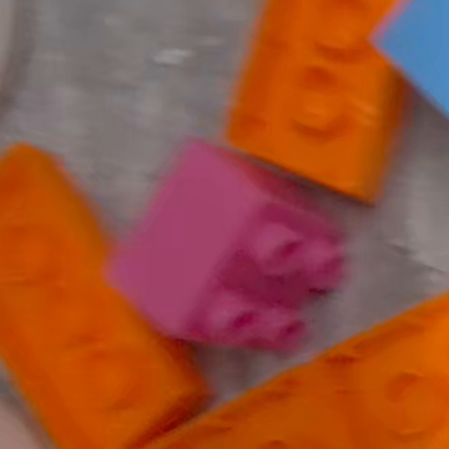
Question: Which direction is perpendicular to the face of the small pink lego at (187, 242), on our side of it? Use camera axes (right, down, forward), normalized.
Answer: (-0.56, -0.15, -0.81)

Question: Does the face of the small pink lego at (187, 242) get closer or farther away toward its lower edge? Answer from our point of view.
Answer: Closer.

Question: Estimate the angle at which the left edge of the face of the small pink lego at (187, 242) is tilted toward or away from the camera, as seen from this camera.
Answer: Away by 36 deg.

